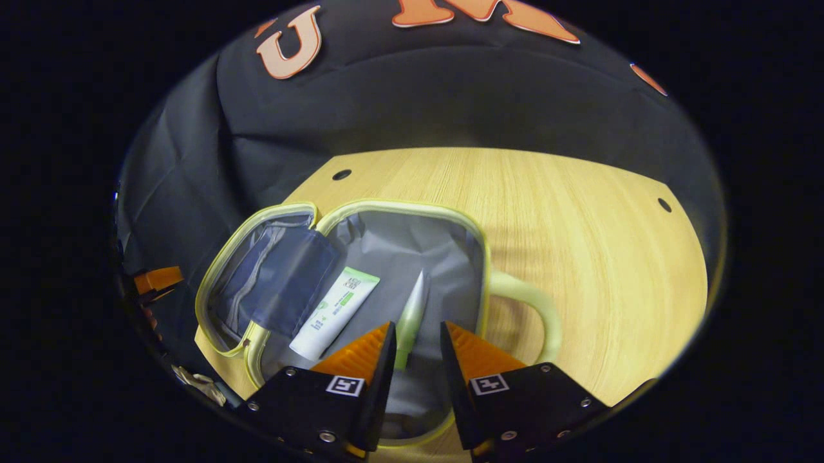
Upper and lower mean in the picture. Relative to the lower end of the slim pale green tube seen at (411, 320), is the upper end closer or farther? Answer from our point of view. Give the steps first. Ends: upper (424, 268); lower (397, 371)
Axis, lower to upper (right, down, forward): (0.21, -0.76, 0.61)
Result: farther
